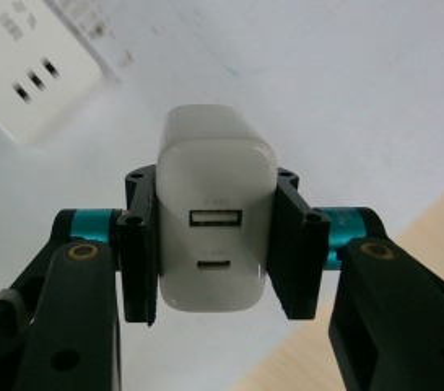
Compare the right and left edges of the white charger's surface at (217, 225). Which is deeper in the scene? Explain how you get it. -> Normal (right, down, forward): (0.15, 0.31, -0.94)
Result: The right edge.
